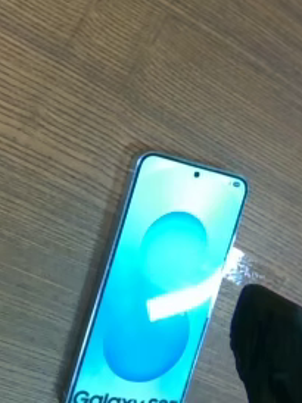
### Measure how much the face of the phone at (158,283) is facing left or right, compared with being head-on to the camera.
32° right

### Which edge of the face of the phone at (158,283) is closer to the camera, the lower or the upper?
upper

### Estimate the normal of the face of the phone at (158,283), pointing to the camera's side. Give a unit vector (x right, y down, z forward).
(0.49, 0.22, -0.84)

